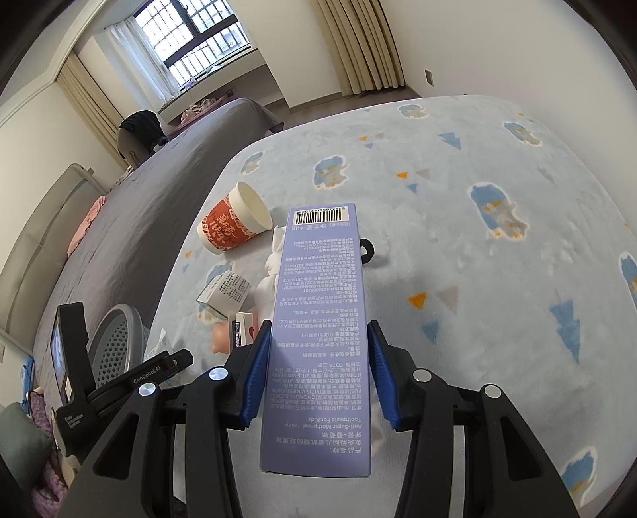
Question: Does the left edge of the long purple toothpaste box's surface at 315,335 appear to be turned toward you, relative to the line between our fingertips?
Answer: no

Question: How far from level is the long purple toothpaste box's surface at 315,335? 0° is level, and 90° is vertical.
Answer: 12 degrees

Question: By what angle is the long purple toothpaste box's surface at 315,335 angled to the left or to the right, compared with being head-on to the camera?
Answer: 10 degrees to the left

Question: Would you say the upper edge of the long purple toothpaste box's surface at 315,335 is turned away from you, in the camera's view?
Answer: yes

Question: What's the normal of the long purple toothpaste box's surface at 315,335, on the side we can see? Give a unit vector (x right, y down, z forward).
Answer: x=-0.14, y=-0.62, z=-0.77

